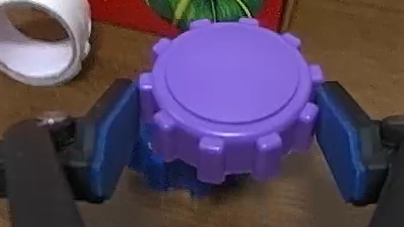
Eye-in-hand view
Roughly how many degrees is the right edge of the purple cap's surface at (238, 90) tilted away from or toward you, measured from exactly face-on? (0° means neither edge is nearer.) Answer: away by 4°
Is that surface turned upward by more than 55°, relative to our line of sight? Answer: nope
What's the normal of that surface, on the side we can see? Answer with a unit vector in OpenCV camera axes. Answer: [0.00, -0.56, -0.83]
